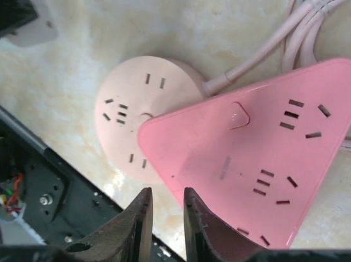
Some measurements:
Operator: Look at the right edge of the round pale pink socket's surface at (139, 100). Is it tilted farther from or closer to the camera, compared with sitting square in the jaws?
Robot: closer
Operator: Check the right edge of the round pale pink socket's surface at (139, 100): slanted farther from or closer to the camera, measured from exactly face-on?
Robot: closer
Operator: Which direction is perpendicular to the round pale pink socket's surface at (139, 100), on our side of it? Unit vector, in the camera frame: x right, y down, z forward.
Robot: (-0.40, 0.16, -0.90)
